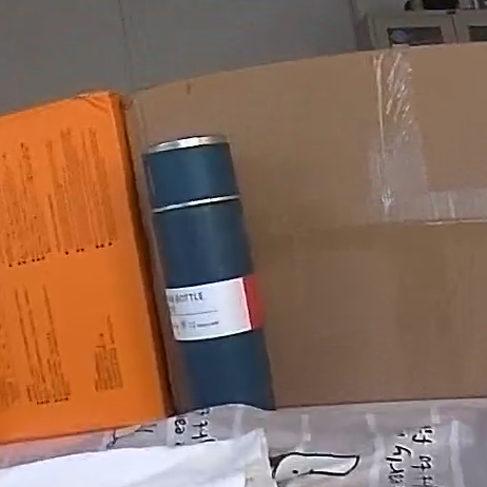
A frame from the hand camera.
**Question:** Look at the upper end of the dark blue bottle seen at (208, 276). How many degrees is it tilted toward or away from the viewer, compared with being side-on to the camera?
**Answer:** toward by 4°

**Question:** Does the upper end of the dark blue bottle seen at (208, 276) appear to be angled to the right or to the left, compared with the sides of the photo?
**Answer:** left

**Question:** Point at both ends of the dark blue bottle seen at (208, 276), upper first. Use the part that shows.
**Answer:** (184, 138) and (231, 415)

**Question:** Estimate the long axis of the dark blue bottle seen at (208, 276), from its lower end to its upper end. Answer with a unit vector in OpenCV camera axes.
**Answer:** x=-0.15, y=-0.99, z=-0.03

